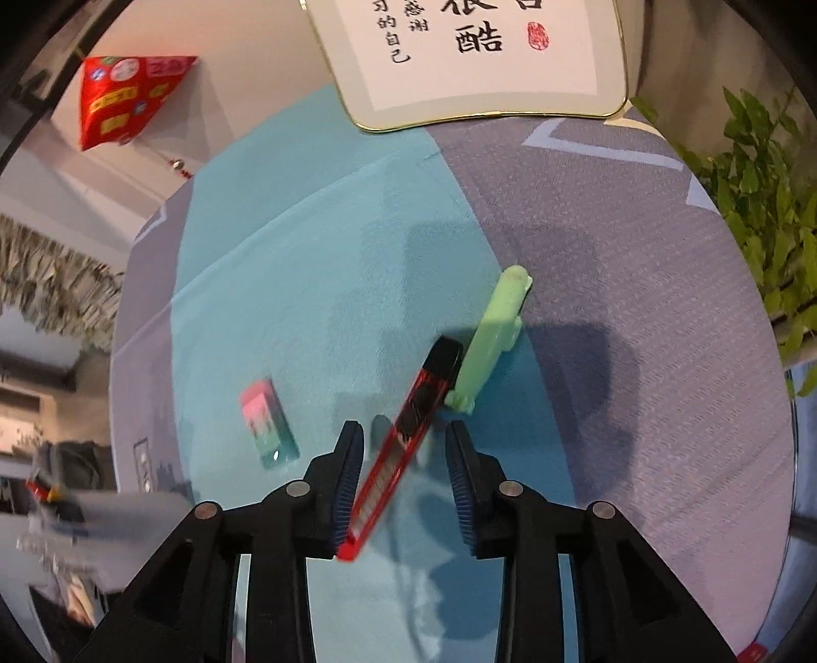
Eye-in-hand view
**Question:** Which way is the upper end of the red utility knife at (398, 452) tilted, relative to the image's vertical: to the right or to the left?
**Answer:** To the right.

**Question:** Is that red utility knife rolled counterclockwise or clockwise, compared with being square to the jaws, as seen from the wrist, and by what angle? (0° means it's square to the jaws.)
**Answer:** 26° clockwise.

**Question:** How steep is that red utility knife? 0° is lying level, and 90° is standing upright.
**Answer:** 3°.

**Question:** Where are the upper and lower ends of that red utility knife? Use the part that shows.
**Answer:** (453, 339) and (340, 561)

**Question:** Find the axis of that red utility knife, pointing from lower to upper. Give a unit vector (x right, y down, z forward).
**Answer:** x=0.43, y=-0.90, z=0.05

